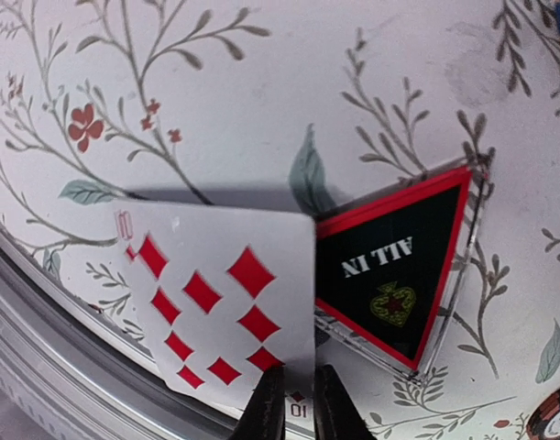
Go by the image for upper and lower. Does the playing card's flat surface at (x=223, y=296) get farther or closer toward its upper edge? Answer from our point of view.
Closer
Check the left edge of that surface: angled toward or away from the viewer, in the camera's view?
Away from the viewer
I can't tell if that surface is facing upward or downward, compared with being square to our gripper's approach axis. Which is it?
Upward
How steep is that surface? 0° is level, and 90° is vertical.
5°
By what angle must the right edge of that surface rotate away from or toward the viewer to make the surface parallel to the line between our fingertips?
Turn it 12° away from the viewer
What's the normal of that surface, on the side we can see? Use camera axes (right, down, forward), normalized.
[-0.25, 0.30, -0.92]
